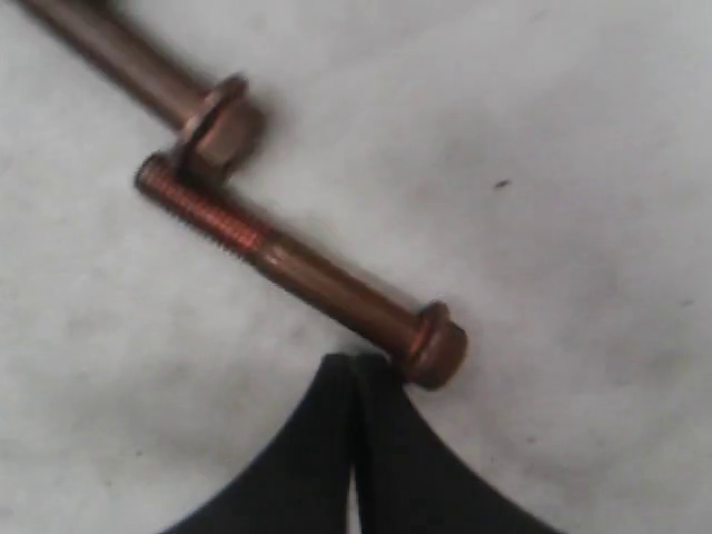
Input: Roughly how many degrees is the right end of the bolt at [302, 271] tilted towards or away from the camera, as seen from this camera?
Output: 7 deg away
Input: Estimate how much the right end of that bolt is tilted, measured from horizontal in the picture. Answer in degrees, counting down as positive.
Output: 32
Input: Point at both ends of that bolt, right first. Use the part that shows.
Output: [458, 368] and [140, 170]
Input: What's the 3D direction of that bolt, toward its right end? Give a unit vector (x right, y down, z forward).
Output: [0.83, 0.53, 0.19]
